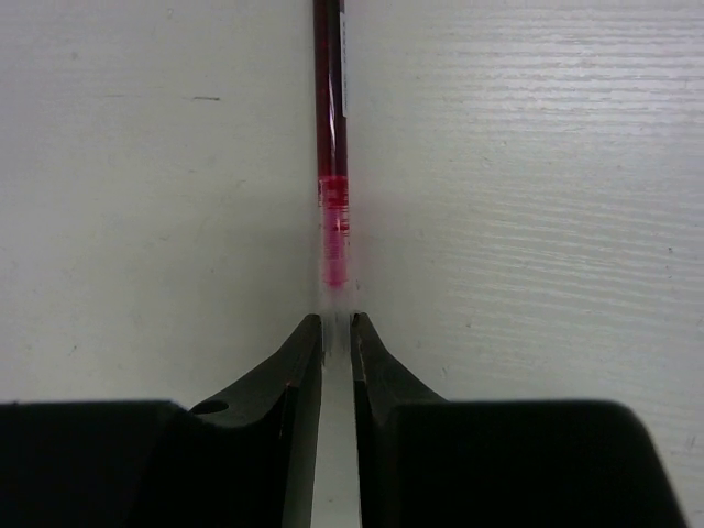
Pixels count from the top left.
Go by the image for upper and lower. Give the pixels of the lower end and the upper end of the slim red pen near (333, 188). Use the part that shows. (337, 354) and (328, 0)
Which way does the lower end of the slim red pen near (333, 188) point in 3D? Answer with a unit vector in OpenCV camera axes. [0.02, 0.98, 0.21]
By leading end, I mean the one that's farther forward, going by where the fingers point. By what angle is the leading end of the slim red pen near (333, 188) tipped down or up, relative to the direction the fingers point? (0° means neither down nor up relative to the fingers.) Up by 52 deg.
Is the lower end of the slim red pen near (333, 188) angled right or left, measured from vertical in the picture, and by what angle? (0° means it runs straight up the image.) Right by 1 deg.
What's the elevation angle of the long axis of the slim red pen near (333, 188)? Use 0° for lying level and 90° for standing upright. 1 deg.
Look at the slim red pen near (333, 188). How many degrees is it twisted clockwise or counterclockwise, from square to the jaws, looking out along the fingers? 0 deg.
